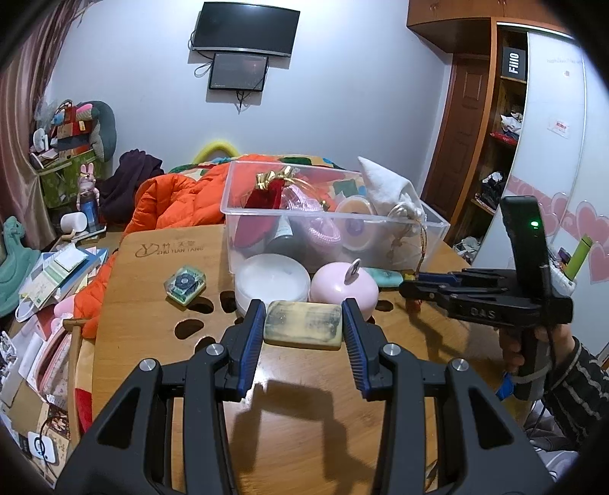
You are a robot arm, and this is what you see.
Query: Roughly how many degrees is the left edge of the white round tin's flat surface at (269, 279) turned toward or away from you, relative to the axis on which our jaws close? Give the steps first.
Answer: Normal (right, down, forward): (0.19, -0.80, -0.57)
Line between the fingertips: (1.00, 0.01, 0.01)
Result: Toward by 10°.
